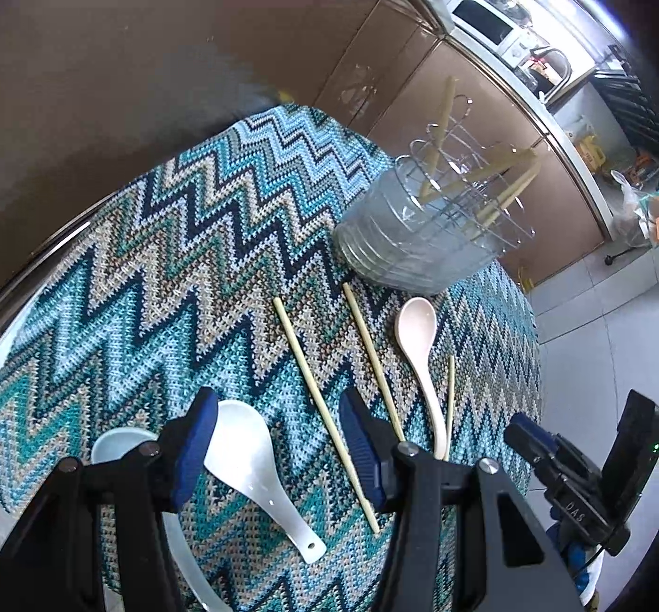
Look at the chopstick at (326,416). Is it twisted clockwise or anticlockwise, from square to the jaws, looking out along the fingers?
anticlockwise

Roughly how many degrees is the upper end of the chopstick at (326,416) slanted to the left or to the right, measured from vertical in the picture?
24 degrees left

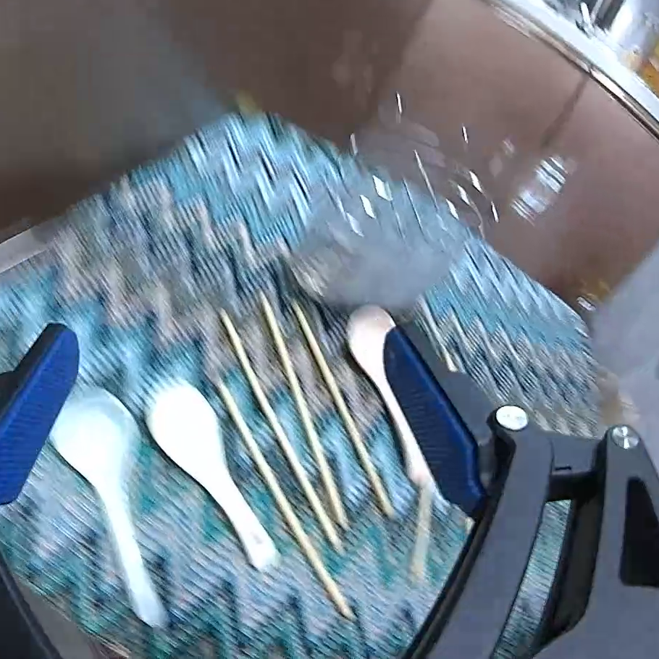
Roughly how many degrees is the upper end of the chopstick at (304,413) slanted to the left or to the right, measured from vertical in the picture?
20 degrees left

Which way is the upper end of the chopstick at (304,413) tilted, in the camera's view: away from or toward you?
away

